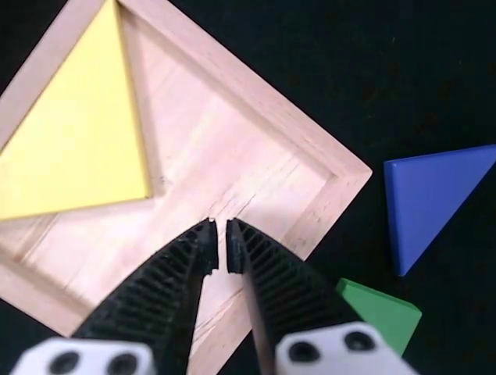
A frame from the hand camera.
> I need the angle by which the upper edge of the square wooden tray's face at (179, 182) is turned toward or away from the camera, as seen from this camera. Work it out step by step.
Normal (right, down, forward): (0.11, 0.14, -0.98)
Result: Toward by 7°
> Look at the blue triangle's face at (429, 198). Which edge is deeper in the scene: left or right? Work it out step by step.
Normal (right, down, forward): (0.11, 0.14, -0.98)
Result: Right
